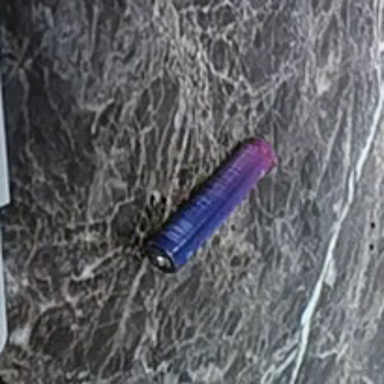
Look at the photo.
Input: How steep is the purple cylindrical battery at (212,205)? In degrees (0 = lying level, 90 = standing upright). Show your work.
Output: Ends: upper (267,142); lower (155,265)
Axis, lower to upper (right, down, forward): x=0.59, y=-0.61, z=0.53
Up: x=0.74, y=0.24, z=-0.63
Result: 2 deg
